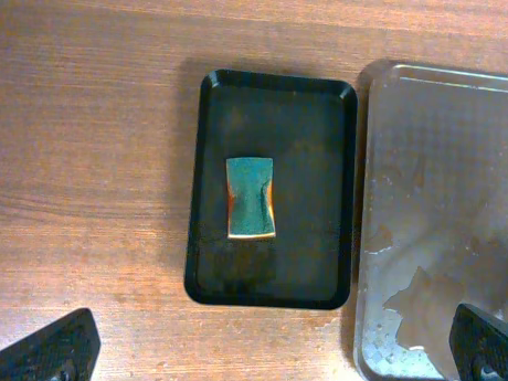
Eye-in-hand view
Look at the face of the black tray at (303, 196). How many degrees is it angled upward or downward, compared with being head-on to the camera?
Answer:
upward by 7°
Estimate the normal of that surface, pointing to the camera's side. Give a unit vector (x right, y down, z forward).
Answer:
[0.03, -0.13, -0.99]
